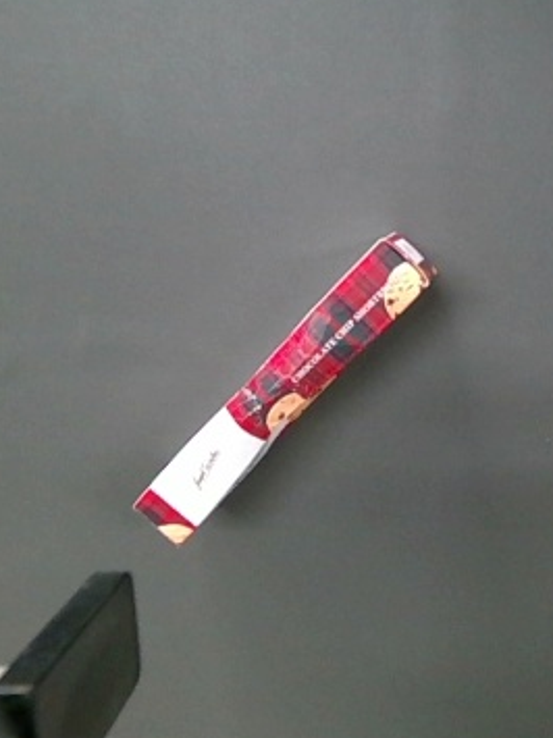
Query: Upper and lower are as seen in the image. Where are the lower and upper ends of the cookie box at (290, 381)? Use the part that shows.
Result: (152, 523) and (418, 250)
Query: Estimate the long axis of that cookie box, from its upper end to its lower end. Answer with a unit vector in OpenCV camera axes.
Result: [-0.66, 0.69, 0.31]
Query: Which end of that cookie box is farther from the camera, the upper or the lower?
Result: Lower.
